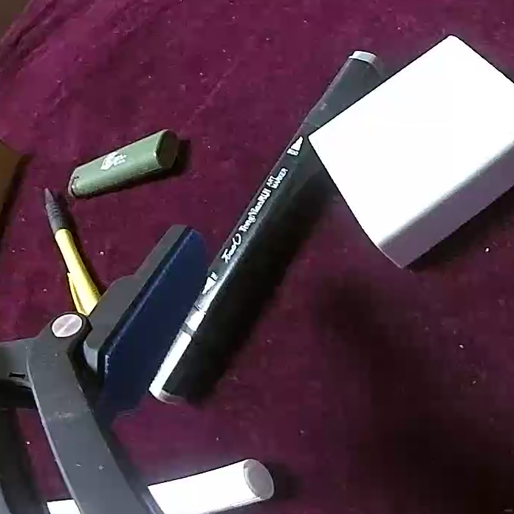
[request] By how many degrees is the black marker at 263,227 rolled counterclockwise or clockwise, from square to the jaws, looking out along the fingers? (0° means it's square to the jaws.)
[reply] 30 degrees clockwise
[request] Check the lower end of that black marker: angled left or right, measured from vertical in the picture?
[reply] left
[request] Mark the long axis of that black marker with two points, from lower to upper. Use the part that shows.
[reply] 174,407 and 360,47
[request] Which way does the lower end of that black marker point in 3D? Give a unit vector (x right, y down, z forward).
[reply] (-0.46, 0.89, 0.03)
